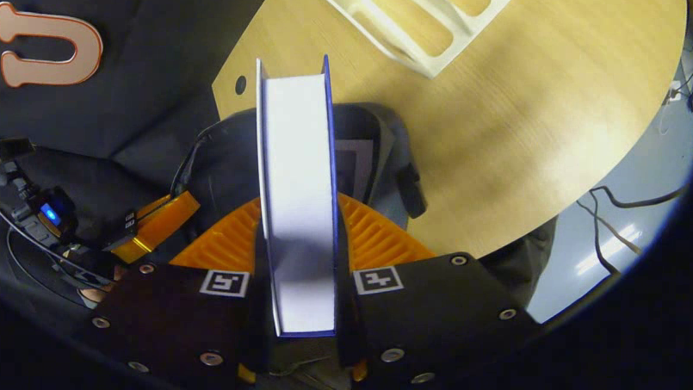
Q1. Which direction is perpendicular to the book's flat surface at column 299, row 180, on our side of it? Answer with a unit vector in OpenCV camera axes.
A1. [0.14, 0.15, -0.98]

